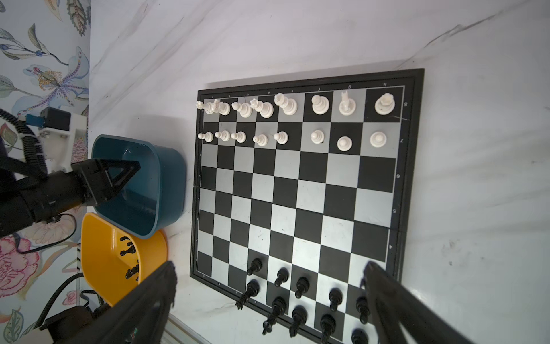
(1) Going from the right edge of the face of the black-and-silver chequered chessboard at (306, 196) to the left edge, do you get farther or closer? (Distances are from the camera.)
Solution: Farther.
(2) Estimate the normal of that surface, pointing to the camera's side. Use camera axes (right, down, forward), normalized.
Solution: [-0.43, 0.06, -0.90]
